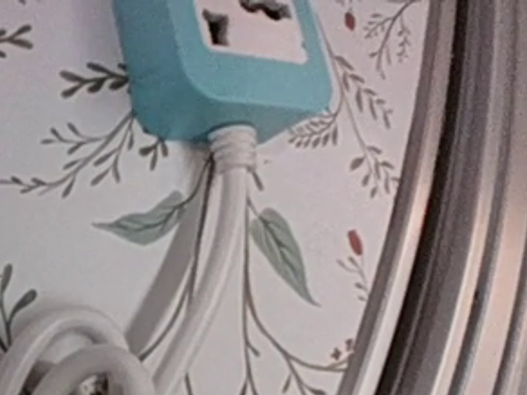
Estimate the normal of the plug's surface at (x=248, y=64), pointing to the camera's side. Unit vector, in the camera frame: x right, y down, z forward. (0.55, -0.22, -0.80)
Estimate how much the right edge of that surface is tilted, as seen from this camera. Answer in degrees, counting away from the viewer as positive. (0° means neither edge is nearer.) 35
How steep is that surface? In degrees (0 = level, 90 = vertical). 2 degrees
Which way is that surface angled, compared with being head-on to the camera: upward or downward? upward
